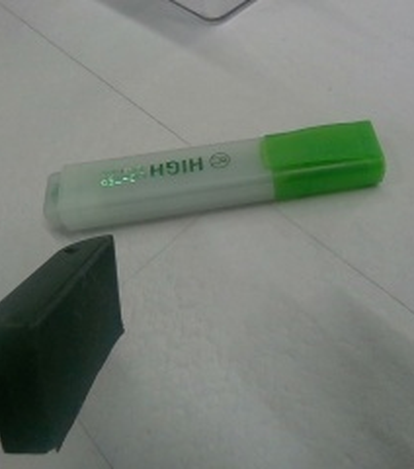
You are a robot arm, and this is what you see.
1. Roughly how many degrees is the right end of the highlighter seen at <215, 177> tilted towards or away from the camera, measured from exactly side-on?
3 degrees towards the camera.
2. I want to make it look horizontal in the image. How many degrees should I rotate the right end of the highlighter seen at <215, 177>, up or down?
Turn it 9 degrees down.
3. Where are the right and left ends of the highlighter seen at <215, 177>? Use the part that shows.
<383, 150> and <42, 206>
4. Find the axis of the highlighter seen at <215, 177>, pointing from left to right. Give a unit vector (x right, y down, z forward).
x=0.98, y=-0.16, z=-0.08
